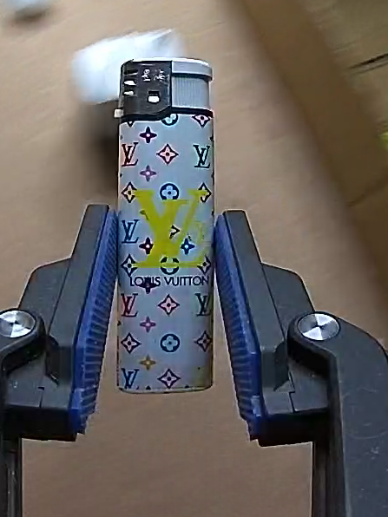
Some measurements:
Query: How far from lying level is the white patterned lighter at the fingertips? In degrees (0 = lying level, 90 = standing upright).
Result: 15 degrees.
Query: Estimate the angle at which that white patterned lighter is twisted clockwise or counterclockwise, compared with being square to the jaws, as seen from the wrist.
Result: 0 degrees.
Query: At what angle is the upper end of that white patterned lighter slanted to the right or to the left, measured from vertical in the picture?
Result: 1 degree right.
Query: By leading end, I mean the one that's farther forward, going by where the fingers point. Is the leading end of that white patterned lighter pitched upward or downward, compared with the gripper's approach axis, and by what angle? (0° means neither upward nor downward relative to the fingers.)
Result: 62 degrees up.
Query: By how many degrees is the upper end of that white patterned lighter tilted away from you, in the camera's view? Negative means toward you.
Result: -3
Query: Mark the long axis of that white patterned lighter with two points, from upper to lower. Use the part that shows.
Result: column 169, row 58 and column 166, row 394
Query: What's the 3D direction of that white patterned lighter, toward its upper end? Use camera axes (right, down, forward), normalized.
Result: [0.01, -0.99, -0.11]
